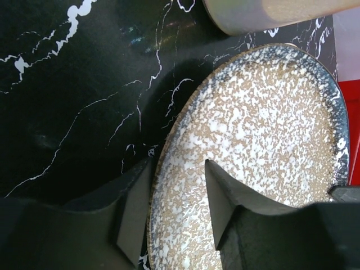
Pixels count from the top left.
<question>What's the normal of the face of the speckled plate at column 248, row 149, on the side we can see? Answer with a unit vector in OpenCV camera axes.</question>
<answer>(0.51, 0.14, -0.85)</answer>
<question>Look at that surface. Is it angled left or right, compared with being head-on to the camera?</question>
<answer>right</answer>
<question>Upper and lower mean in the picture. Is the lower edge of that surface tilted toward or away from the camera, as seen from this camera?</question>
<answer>away from the camera</answer>
